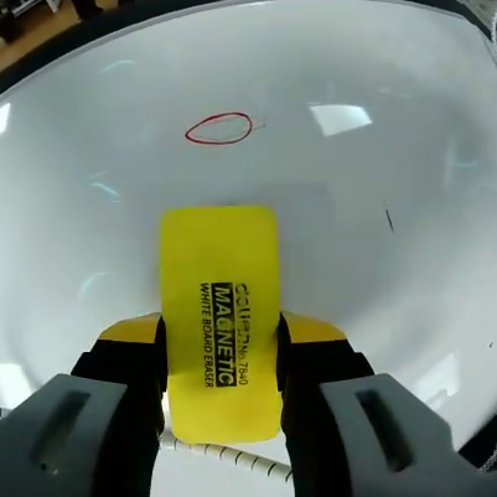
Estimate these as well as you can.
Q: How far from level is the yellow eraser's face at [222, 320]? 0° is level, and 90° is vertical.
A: 8 degrees
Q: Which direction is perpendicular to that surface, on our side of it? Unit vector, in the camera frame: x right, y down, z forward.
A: [0.13, -0.07, -0.99]
